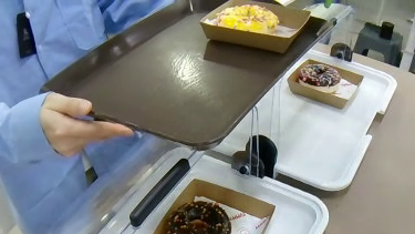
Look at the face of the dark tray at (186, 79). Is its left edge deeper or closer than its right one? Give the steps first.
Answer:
Normal (right, down, forward): x=-0.08, y=-0.80, z=-0.59
Result: Deeper.
